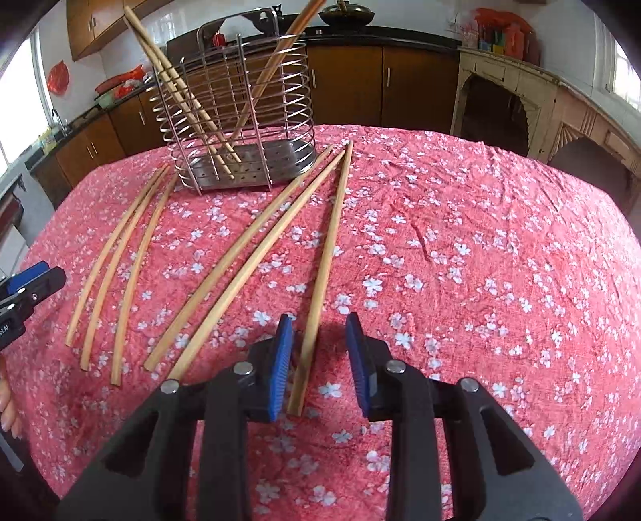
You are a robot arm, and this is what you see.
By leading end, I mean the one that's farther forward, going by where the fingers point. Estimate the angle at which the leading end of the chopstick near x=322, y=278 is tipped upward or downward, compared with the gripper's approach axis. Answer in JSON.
{"direction": "up", "degrees": 38}

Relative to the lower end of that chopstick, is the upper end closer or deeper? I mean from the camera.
Deeper.

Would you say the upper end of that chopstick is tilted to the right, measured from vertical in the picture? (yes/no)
Yes.

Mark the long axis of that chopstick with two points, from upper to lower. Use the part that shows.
x=350, y=141 and x=293, y=415

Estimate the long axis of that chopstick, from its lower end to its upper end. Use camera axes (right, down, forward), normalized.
[0.18, -0.78, 0.60]

